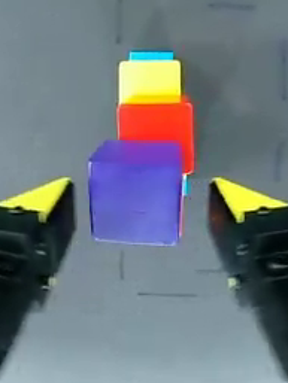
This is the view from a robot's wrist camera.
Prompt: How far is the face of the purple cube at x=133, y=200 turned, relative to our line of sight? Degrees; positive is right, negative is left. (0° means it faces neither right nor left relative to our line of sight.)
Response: -6

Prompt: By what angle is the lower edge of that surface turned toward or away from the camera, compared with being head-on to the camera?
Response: away by 27 degrees

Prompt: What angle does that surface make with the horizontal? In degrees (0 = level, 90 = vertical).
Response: 4 degrees

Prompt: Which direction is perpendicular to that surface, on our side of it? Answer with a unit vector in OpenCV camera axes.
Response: (-0.06, 0.43, -0.90)

